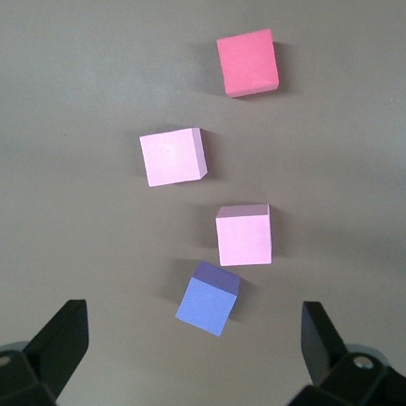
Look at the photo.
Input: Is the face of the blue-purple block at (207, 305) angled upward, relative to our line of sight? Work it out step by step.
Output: Normal (right, down, forward): (-0.17, 0.21, -0.96)
Result: no
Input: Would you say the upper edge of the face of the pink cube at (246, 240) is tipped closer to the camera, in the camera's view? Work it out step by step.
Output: Normal (right, down, forward): (-0.16, 0.22, -0.96)
Result: yes
